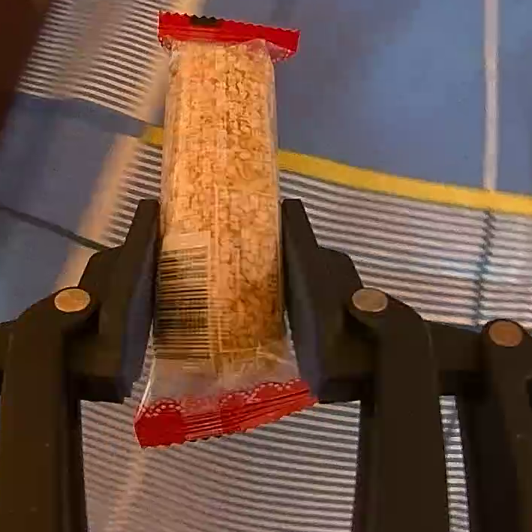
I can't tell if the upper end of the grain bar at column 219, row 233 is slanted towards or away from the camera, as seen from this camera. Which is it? Away
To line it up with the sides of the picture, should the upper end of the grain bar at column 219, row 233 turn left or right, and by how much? 0 degrees
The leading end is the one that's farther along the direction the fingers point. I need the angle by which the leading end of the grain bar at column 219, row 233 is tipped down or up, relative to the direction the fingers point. Up by 42 degrees
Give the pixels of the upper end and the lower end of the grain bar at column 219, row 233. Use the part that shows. column 220, row 12 and column 218, row 451
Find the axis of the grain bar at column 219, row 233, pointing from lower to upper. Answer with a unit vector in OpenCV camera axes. x=-0.03, y=-0.98, z=0.20
